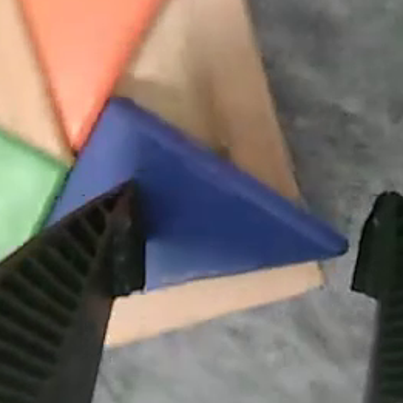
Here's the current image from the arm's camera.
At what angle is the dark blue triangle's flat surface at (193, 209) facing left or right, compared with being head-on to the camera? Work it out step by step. Normal (right, down, forward): (-0.24, 0.42, -0.88)
Result: Left by 16°
